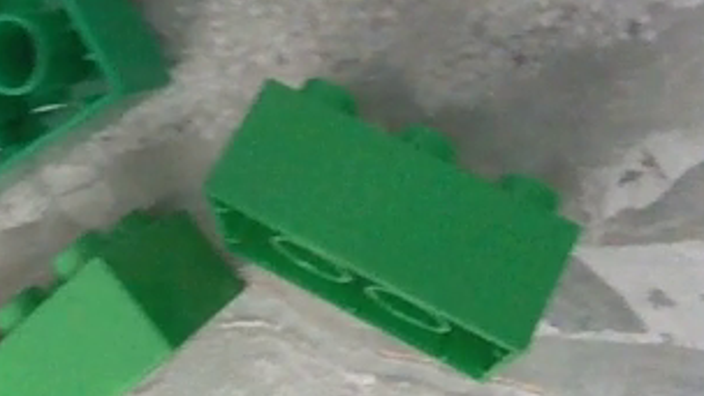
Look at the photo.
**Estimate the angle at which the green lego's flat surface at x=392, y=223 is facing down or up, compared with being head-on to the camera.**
Up by 14°.

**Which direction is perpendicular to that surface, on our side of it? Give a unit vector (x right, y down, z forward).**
[0.01, -0.27, -0.96]

